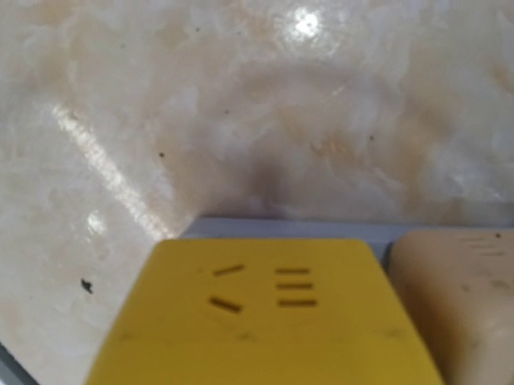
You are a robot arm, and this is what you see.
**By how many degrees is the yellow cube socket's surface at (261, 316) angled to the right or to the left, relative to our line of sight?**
2° to the right

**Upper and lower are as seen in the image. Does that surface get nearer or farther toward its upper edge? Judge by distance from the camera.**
Farther

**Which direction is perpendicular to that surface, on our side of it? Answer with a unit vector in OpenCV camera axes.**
x=0.02, y=-0.95, z=-0.31

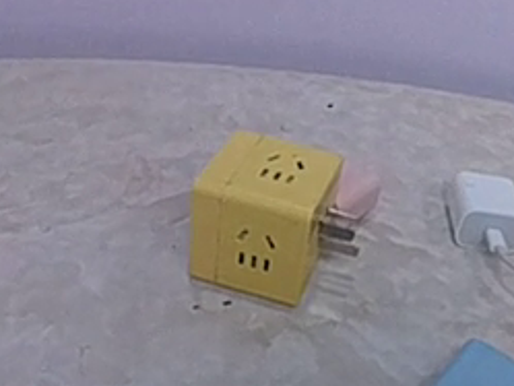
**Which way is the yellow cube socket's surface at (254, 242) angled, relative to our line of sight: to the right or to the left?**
To the left

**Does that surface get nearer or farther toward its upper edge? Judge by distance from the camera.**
Nearer

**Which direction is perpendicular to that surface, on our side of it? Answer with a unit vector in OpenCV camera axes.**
x=-0.33, y=0.50, z=-0.80

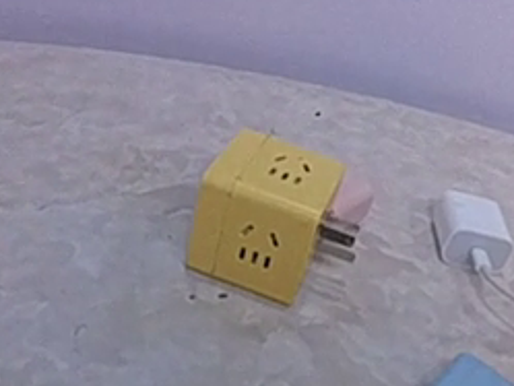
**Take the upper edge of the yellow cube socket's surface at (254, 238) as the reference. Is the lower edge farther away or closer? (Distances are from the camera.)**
Farther away

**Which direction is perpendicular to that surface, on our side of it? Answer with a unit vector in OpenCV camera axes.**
x=-0.31, y=0.47, z=-0.83

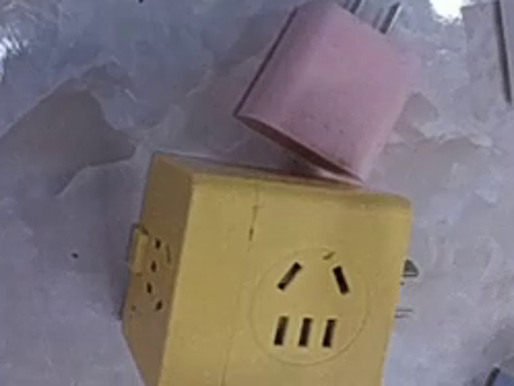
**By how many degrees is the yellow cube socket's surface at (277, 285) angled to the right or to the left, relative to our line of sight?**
19° to the right

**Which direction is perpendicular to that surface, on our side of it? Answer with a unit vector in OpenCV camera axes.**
x=0.30, y=0.14, z=-0.95

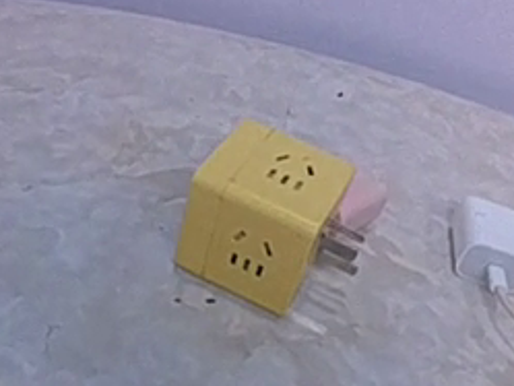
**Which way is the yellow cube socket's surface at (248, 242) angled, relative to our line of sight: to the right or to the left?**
To the left

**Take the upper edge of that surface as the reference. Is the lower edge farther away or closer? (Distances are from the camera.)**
Farther away

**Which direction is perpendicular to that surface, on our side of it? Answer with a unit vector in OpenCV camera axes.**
x=-0.39, y=0.50, z=-0.77

